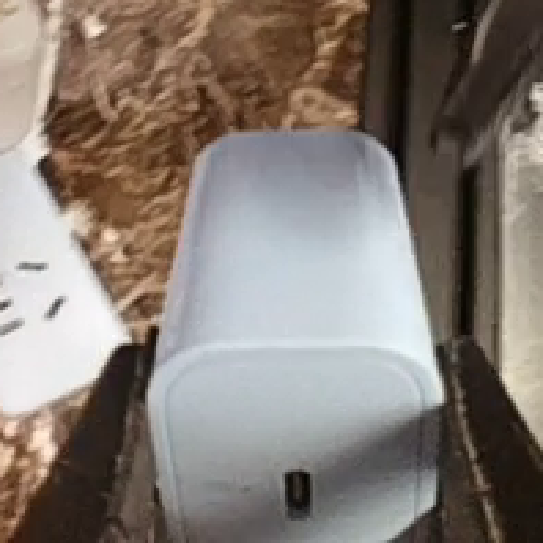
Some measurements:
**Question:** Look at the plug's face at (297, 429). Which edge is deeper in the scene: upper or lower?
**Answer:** lower

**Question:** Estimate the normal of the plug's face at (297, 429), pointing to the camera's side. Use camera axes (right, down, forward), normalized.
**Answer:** x=-0.01, y=0.53, z=-0.85

